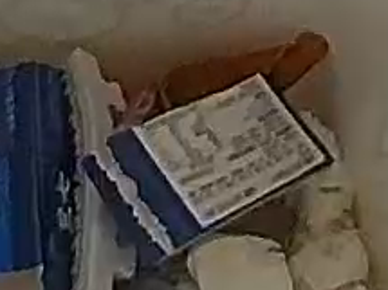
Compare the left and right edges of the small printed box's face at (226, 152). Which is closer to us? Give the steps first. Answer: Normal (right, down, forward): [0.56, -0.35, -0.75]
Result: The left edge.
